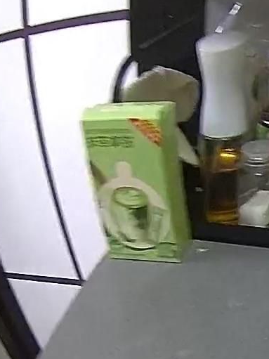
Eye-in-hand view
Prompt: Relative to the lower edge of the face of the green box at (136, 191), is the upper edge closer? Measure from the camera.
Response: yes

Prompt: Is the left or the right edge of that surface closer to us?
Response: right

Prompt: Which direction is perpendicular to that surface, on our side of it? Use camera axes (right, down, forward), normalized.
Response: (-0.45, 0.49, -0.75)

